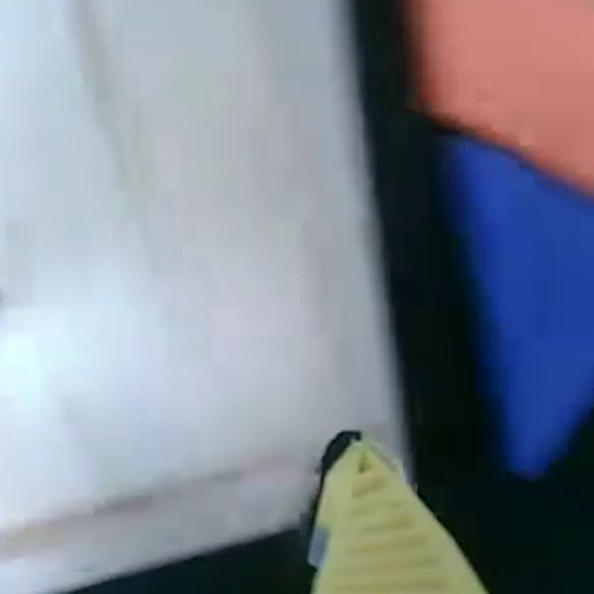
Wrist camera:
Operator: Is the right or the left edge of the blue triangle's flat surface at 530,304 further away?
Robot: The right edge
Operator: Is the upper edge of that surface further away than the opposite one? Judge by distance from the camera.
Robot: No
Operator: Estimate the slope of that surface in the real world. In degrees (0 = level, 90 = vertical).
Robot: 3 degrees
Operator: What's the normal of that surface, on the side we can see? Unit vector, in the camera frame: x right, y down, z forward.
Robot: [0.28, 0.35, -0.89]
